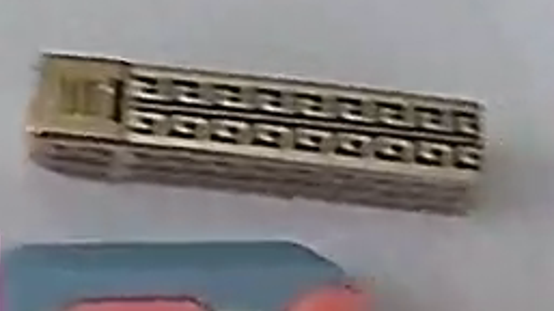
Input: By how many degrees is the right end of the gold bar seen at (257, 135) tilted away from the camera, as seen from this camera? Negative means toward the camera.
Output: 7
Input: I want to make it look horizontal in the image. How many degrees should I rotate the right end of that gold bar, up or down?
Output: Turn it 7 degrees up.
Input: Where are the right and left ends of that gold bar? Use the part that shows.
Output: (485, 165) and (27, 109)
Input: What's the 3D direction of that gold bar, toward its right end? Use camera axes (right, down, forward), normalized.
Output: x=0.98, y=0.11, z=0.14
